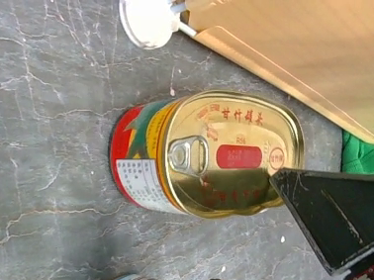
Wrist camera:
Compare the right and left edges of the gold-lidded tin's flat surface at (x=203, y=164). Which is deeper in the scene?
the right edge
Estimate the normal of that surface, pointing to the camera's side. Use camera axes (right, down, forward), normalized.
[0.77, -0.04, -0.63]
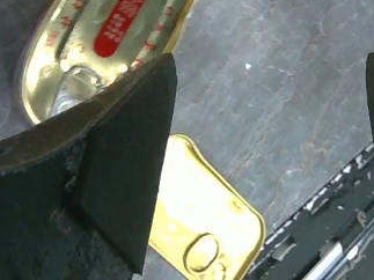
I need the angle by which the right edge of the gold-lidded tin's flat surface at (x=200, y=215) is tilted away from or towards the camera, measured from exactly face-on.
28° away from the camera
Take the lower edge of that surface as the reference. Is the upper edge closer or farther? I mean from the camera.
closer
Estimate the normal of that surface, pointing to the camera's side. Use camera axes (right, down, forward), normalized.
[0.42, 0.12, -0.90]
